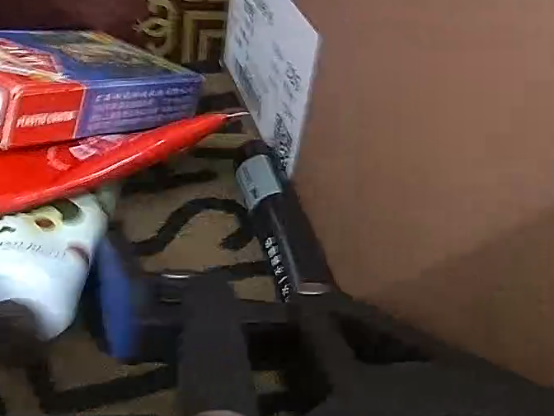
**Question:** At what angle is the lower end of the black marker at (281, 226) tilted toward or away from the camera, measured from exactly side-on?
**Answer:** toward by 39 degrees

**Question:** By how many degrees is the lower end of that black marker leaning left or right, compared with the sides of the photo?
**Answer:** right by 23 degrees

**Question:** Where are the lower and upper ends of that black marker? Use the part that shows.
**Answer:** (311, 300) and (248, 154)

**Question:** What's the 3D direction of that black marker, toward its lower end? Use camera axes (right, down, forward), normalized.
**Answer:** x=0.32, y=0.69, z=-0.65

